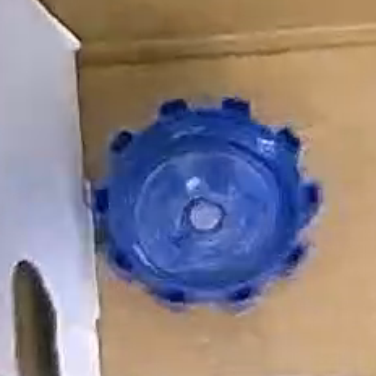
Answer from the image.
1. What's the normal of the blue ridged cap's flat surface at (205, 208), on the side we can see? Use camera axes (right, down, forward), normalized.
[0.04, -0.53, -0.85]
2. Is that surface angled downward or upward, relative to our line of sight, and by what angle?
31 deg up.
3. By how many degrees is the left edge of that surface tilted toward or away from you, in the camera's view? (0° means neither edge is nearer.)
3 deg toward.
